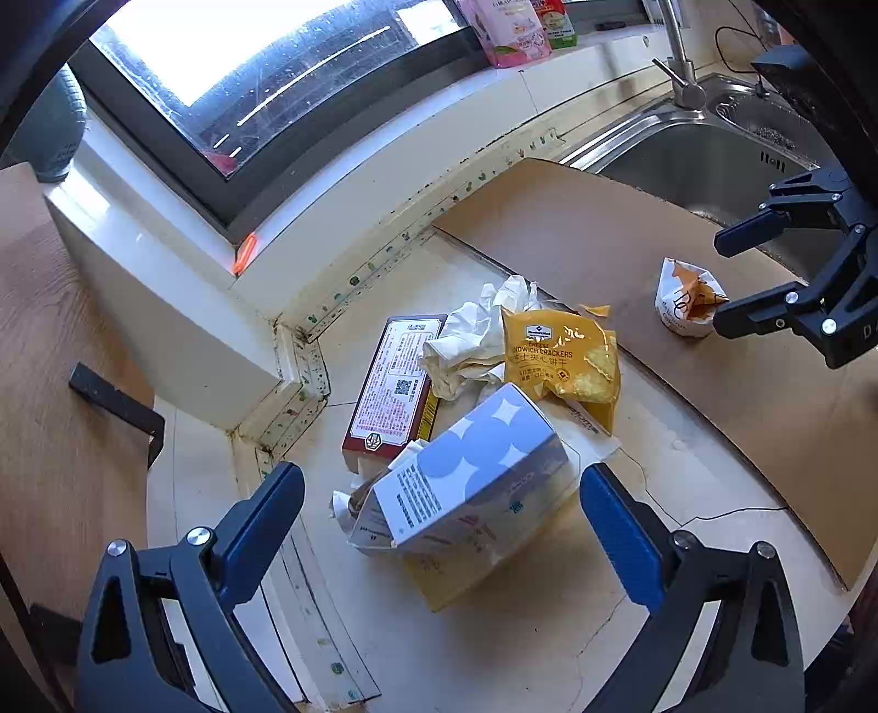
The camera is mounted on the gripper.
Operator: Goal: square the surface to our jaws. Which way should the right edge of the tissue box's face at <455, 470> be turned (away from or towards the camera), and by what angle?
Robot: turn it 29 deg away from the camera
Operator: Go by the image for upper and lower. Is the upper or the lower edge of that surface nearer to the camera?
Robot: lower
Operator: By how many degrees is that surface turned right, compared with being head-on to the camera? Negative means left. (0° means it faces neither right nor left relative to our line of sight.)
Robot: -26
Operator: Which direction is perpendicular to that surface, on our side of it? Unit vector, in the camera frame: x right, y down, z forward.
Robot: x=-0.46, y=-0.54, z=-0.70
